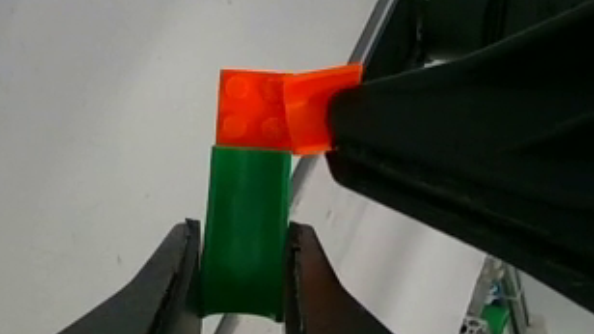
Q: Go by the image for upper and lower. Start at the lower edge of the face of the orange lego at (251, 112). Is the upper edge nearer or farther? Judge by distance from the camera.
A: Farther.
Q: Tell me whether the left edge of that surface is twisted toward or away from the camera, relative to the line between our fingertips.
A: Away from the camera.
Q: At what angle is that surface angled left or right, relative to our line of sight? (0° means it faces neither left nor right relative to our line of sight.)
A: 13 degrees left.
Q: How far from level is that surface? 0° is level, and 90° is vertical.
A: 74 degrees.
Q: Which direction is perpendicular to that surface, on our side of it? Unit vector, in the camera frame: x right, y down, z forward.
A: [-0.15, -0.22, -0.96]
